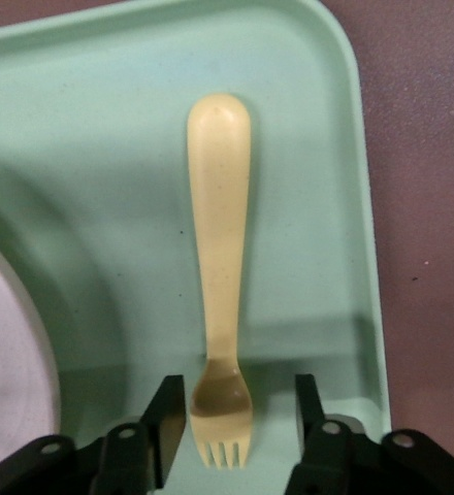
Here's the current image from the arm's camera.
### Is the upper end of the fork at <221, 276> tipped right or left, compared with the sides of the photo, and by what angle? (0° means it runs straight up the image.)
Left by 1 degree

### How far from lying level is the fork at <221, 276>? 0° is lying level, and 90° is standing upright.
2 degrees

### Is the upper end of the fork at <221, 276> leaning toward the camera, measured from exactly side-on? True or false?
True

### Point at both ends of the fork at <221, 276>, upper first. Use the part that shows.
<218, 94> and <225, 468>

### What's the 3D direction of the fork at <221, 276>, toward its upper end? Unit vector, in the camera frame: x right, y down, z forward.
x=-0.01, y=-0.97, z=-0.23

